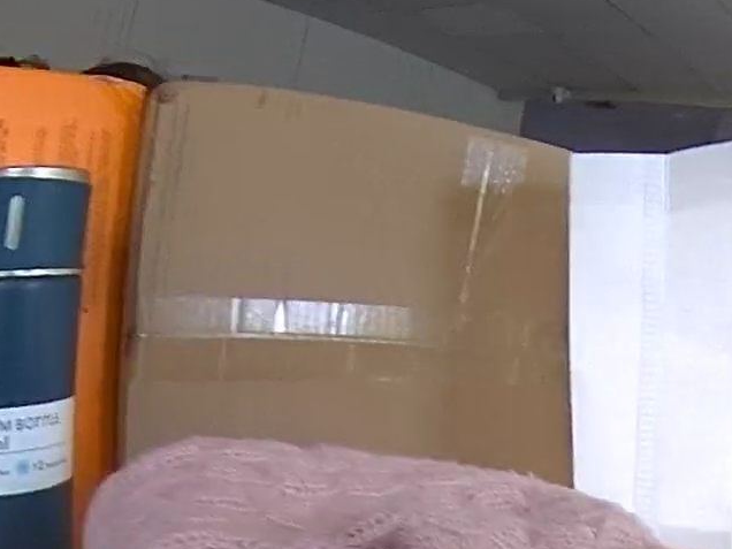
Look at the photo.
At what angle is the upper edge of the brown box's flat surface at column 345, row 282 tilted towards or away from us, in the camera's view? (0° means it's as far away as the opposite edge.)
0 degrees.

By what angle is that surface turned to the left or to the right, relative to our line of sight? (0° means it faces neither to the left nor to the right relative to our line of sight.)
To the right by 24 degrees.

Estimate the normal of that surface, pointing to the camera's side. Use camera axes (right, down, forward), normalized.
x=0.43, y=-0.01, z=-0.90

